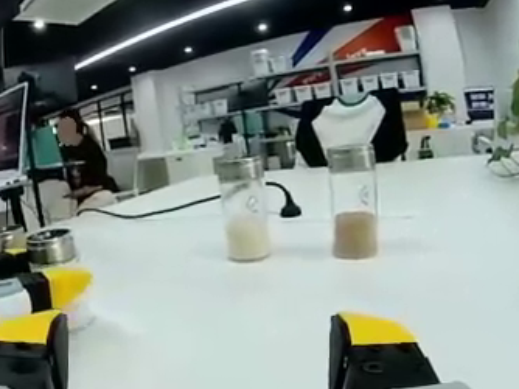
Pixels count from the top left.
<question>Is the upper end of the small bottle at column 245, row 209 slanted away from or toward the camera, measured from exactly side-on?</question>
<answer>Toward</answer>
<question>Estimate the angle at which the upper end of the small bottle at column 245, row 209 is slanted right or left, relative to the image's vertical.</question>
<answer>5 deg left</answer>
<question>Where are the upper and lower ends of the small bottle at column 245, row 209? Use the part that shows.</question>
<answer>column 239, row 157 and column 249, row 261</answer>
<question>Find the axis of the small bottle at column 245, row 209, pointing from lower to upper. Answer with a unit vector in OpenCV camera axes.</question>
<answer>(-0.09, -0.98, -0.19)</answer>
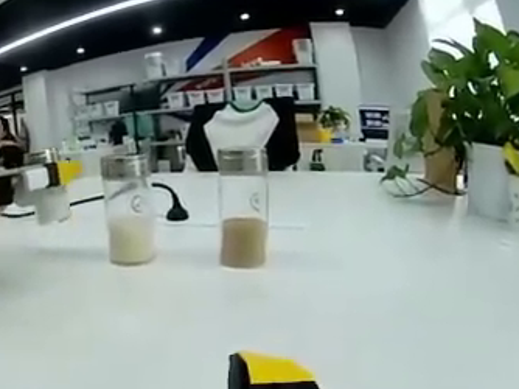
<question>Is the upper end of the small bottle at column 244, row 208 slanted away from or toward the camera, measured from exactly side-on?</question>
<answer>Toward</answer>
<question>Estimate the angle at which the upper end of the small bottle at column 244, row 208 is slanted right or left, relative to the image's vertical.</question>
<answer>0 deg</answer>
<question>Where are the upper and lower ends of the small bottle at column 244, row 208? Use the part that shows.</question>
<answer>column 242, row 148 and column 241, row 268</answer>
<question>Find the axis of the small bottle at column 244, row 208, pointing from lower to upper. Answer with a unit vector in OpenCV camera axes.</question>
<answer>(0.01, -0.98, -0.19)</answer>
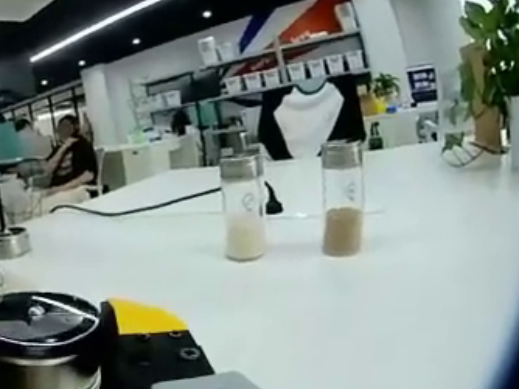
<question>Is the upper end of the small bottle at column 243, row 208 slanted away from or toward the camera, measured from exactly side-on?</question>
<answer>Toward</answer>
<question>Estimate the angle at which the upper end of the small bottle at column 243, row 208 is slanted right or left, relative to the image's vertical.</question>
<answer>5 deg left</answer>
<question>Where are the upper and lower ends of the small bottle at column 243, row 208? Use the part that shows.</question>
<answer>column 237, row 156 and column 246, row 260</answer>
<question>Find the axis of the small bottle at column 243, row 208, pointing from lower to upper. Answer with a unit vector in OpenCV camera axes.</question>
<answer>(-0.11, -0.97, -0.23)</answer>
